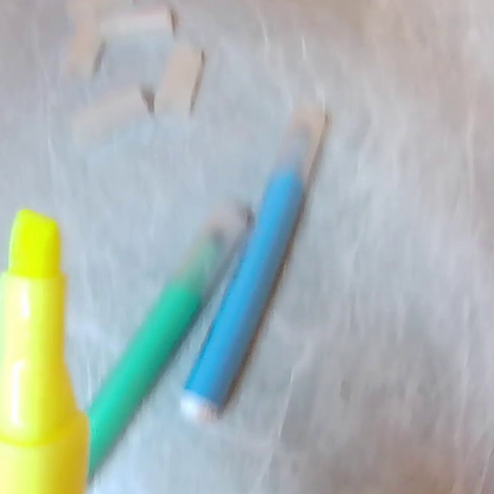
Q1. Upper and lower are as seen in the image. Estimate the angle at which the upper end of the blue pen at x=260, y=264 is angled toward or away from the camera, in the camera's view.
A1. away from the camera by 27 deg

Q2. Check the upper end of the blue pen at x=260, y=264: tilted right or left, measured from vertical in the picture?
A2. right

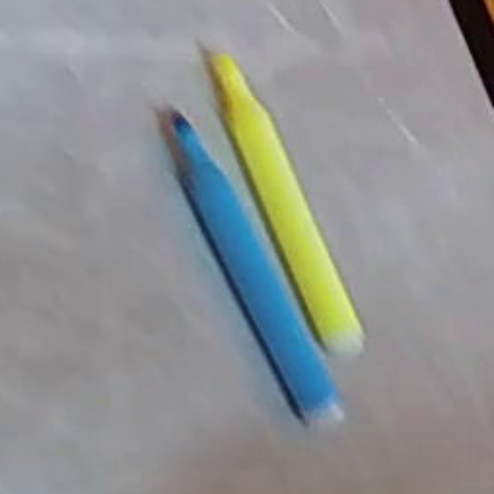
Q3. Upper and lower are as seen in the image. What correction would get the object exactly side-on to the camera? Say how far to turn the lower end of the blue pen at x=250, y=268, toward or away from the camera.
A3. turn it toward the camera by 5 deg

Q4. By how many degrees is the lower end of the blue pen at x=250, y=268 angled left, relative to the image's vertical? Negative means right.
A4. -28

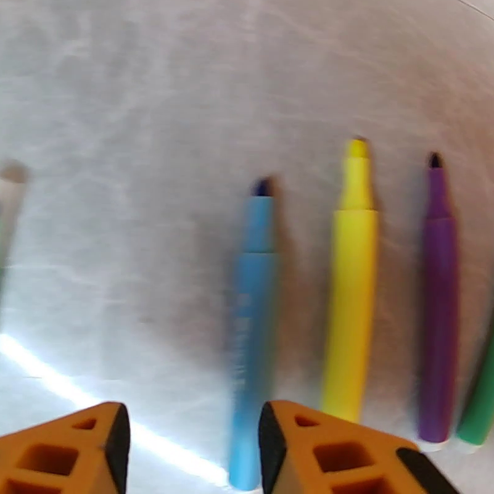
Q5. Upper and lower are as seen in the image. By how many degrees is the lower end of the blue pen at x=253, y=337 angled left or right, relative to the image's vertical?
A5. left by 4 deg

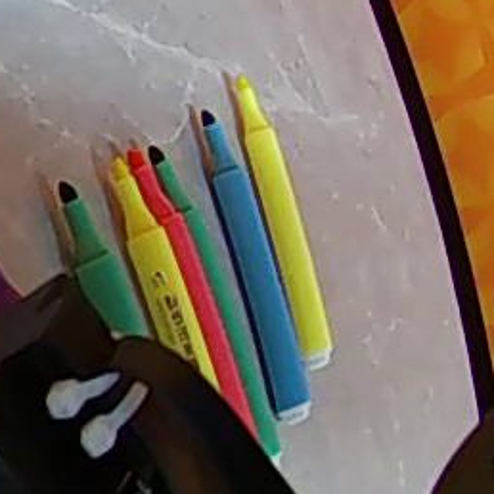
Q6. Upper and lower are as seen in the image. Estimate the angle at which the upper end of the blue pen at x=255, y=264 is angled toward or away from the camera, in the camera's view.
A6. away from the camera by 3 deg

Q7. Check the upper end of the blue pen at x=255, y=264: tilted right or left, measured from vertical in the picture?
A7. left

